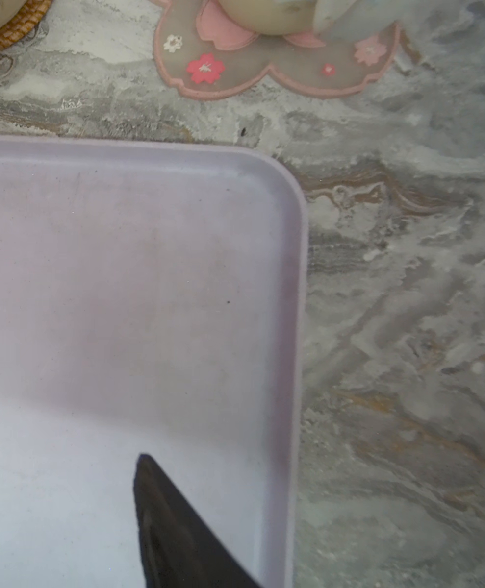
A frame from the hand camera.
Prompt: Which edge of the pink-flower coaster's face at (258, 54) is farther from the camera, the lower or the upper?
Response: upper

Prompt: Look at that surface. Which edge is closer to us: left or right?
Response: left

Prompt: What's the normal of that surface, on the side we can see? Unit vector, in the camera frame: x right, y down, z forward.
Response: [0.39, -0.10, -0.92]

